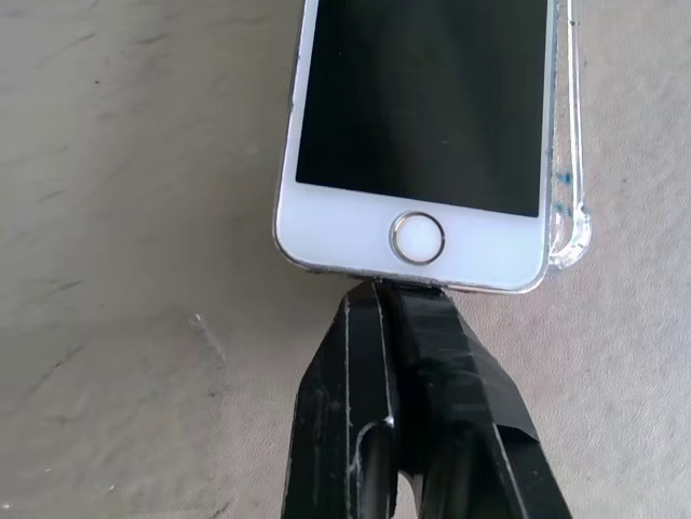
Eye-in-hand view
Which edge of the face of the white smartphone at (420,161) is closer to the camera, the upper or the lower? Lower.
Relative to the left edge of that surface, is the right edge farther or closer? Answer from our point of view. Farther.
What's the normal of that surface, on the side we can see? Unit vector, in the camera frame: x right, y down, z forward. x=0.08, y=-0.07, z=-0.99
